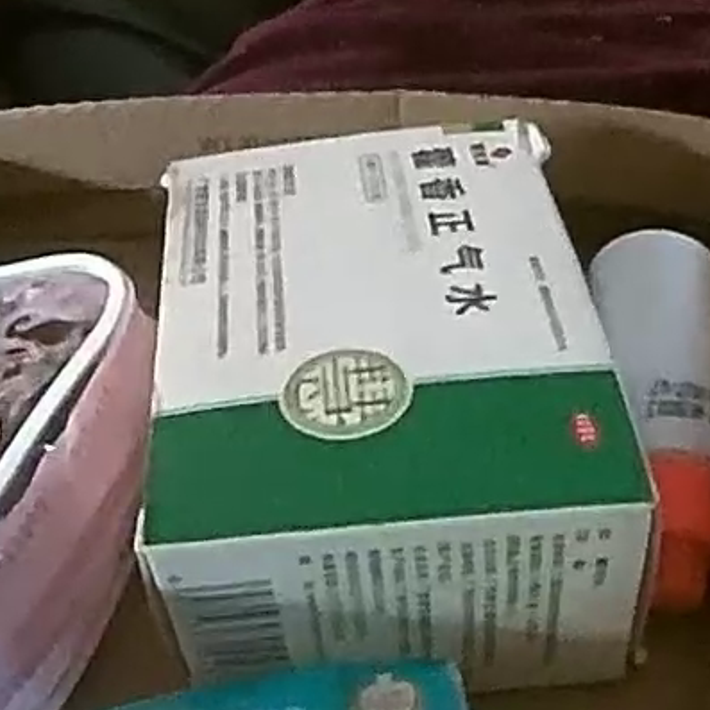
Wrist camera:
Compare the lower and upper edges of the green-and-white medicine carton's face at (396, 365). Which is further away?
upper

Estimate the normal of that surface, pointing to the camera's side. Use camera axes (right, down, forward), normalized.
(-0.12, -0.74, -0.66)

